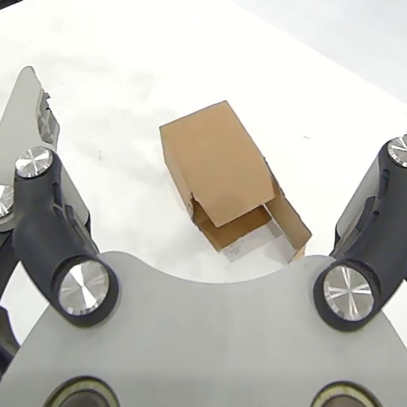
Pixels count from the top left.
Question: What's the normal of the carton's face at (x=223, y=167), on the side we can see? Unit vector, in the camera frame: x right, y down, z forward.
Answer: [-0.04, -0.35, -0.94]

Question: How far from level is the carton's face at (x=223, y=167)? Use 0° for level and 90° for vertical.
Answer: 4 degrees

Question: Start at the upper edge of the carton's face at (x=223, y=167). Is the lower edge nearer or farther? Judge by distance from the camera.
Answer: nearer

